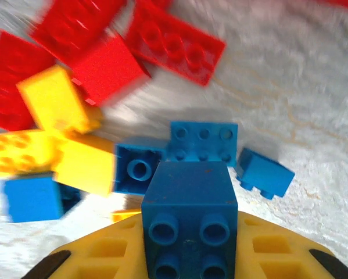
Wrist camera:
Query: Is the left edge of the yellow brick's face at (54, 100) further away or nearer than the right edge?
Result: Further away.
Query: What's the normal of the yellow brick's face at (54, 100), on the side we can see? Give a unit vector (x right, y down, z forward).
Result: x=-0.07, y=0.15, z=-0.99
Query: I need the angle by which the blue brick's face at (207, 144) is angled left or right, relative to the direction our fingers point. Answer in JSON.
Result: {"direction": "left", "degrees": 1}
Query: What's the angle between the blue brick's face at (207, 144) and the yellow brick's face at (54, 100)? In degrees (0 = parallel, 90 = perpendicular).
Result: 3°.
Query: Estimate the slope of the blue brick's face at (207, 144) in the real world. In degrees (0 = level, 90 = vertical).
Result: 2°.
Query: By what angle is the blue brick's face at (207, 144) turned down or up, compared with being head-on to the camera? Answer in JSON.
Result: {"direction": "down", "degrees": 7}
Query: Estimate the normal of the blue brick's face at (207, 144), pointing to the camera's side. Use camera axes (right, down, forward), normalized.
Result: x=-0.07, y=0.09, z=-0.99
